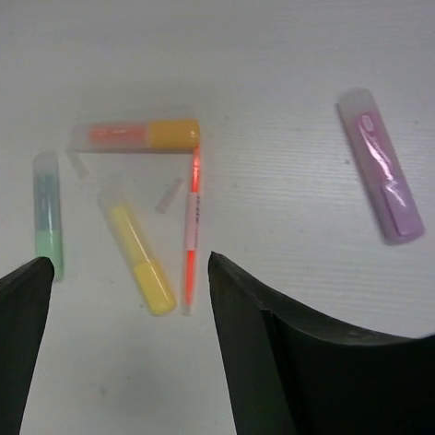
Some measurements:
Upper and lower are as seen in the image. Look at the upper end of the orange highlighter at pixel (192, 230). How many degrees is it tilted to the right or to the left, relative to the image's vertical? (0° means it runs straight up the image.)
3° to the right

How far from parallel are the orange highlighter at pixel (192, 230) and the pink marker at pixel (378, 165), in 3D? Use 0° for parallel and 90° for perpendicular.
18°

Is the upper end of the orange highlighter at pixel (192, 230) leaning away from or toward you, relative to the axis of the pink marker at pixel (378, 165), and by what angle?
6° toward me

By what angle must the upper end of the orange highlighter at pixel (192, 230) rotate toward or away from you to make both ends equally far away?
turn it 3° toward me

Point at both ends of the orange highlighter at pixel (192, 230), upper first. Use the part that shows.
(197, 147) and (187, 314)

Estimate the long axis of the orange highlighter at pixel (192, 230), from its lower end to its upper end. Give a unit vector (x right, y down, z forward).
(0.05, -0.99, 0.09)

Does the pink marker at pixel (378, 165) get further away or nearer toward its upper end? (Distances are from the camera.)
further away

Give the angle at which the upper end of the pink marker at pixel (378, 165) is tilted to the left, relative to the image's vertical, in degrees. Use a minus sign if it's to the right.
21

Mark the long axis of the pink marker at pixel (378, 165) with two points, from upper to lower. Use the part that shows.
(350, 90) and (407, 242)

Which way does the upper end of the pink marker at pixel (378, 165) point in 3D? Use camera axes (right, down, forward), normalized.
(-0.25, -0.95, 0.16)

